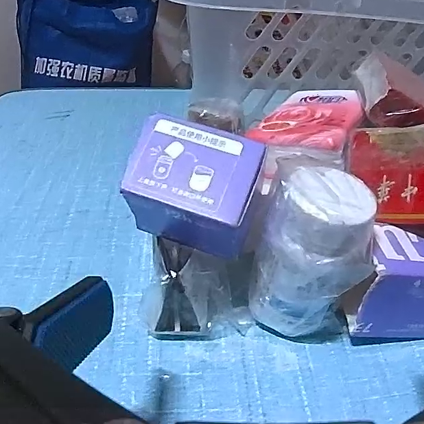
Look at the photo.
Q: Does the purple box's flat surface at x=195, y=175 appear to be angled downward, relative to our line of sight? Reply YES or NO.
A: NO
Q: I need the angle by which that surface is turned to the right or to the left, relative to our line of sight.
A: 4° to the left.
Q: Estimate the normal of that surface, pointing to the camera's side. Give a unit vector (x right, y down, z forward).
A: [-0.04, -0.37, -0.93]
